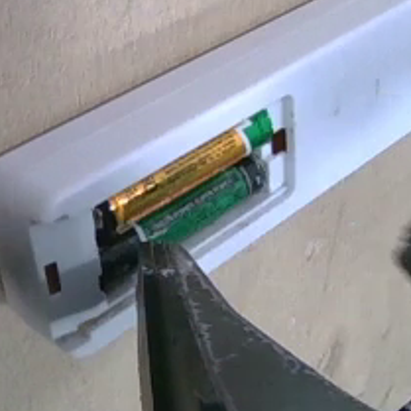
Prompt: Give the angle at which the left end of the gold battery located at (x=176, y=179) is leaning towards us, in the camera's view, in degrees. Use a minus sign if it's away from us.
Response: 34

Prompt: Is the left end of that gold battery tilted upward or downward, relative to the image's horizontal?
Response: Down

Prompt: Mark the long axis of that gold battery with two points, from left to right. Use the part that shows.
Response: (x=105, y=220) and (x=247, y=138)

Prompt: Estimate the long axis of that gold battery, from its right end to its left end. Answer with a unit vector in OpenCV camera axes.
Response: x=-0.70, y=0.43, z=-0.56

